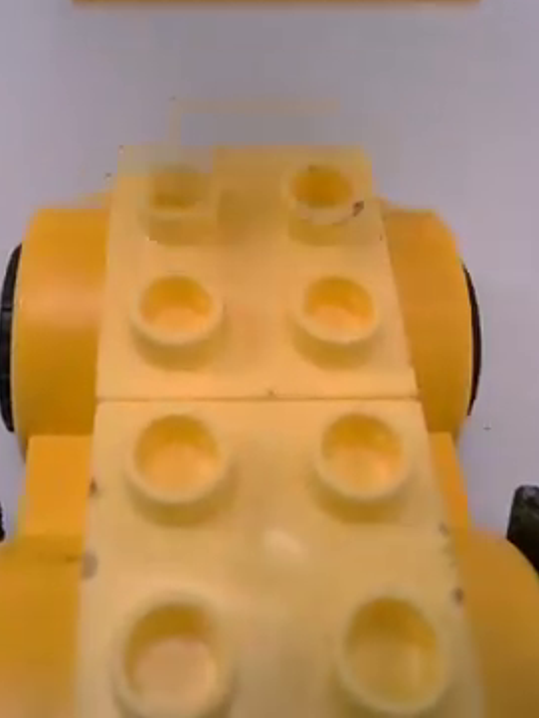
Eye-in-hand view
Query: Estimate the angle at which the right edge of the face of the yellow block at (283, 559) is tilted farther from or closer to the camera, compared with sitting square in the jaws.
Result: Farther from the camera by 4 degrees.
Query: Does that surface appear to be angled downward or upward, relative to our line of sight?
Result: Upward.
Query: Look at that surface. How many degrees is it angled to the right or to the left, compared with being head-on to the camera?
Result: To the right by 6 degrees.
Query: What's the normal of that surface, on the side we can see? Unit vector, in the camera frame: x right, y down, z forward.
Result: x=0.08, y=-0.53, z=-0.84
